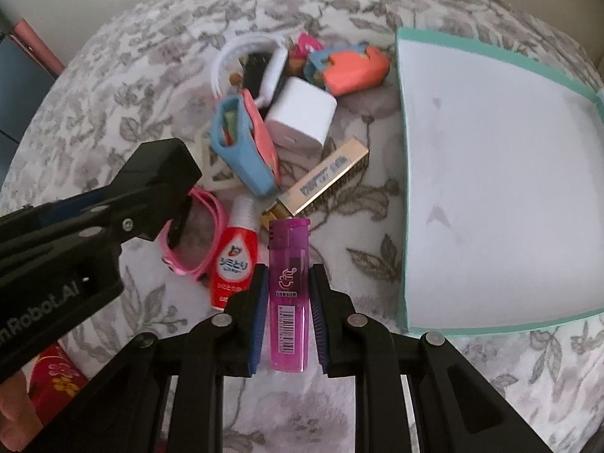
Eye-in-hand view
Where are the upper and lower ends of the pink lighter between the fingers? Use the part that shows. x=288, y=218 and x=290, y=372
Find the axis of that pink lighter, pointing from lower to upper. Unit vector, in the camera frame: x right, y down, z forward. [-0.03, -0.98, 0.20]
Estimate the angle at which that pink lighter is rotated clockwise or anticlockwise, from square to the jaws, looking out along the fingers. 1 degree anticlockwise
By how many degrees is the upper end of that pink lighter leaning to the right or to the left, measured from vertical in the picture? 1 degree to the left
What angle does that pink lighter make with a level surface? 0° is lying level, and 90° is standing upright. 3 degrees
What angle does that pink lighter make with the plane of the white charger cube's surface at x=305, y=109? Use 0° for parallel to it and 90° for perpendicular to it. 5 degrees
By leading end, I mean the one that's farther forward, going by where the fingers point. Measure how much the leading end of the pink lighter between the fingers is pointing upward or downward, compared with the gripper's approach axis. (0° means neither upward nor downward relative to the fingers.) 59 degrees upward
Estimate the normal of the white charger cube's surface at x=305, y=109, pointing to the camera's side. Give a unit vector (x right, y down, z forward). [0.30, -0.11, -0.95]
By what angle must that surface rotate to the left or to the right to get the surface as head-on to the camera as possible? Turn it 21 degrees to the left
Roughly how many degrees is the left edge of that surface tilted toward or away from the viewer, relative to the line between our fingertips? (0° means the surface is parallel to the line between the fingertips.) 14 degrees toward the viewer
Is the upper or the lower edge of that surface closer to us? The lower edge
